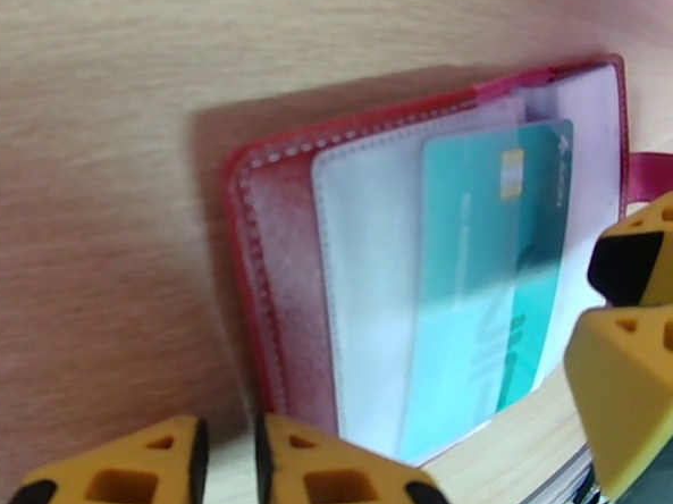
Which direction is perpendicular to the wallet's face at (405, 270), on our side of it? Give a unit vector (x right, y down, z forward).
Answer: (0.46, 0.31, -0.83)
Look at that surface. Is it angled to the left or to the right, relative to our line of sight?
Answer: right
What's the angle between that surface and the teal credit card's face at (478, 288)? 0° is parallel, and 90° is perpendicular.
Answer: 1 degree
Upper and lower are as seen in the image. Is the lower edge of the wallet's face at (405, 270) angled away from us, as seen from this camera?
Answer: yes
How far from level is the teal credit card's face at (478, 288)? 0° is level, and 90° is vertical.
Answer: 4 degrees
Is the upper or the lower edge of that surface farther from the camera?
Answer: lower
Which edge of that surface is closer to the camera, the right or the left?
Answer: left
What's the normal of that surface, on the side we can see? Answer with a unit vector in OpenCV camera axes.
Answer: (0.46, 0.32, -0.83)
